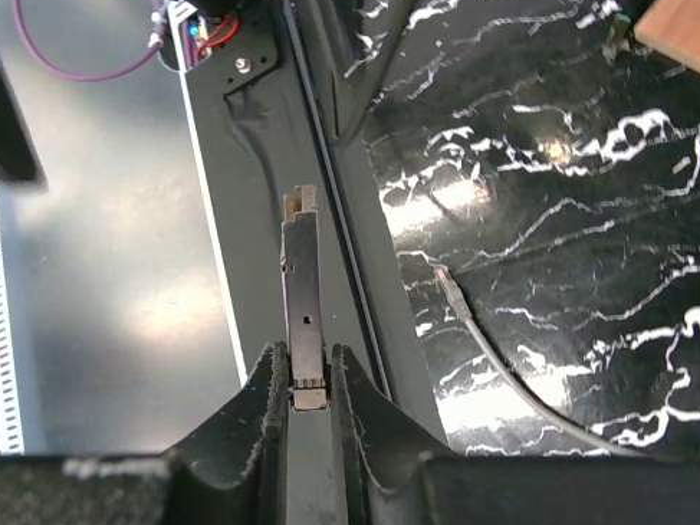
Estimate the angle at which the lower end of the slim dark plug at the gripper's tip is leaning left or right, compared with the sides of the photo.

Right by 3°.

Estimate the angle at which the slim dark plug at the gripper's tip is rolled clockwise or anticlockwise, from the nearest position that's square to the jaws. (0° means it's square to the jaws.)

Anticlockwise by 2°.

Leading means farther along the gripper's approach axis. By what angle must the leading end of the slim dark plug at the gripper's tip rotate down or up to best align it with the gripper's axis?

Turn it down by 68°.

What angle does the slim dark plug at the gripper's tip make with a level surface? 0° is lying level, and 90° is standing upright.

29°.

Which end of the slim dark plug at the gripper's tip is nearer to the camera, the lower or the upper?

Upper.

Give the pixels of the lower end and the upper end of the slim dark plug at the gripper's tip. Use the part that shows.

(310, 410) and (298, 186)

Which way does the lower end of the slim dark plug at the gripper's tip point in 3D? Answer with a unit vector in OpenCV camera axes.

[0.01, 0.90, 0.43]

